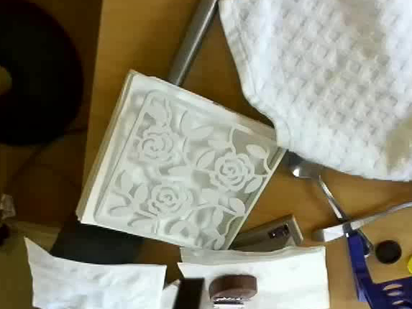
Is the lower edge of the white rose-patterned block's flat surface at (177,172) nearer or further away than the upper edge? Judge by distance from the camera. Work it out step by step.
Normal (right, down, forward): x=0.13, y=0.46, z=-0.88
Result: Further away
